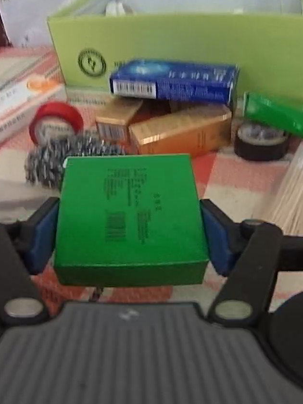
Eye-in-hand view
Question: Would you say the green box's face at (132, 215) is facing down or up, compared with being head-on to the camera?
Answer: up

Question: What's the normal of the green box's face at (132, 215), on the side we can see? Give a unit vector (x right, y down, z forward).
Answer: (0.02, -0.57, -0.82)

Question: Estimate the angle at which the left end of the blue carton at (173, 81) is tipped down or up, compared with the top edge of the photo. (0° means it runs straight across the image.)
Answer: up by 4°

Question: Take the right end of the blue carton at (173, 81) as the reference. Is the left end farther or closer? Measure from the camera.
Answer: farther

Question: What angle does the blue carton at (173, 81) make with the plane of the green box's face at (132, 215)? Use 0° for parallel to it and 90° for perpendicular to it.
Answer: 10°

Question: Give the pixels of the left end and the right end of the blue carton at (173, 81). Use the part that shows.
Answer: (109, 77) and (237, 85)

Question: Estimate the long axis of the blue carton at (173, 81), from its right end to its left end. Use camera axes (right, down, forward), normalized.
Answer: (-0.93, -0.18, 0.31)

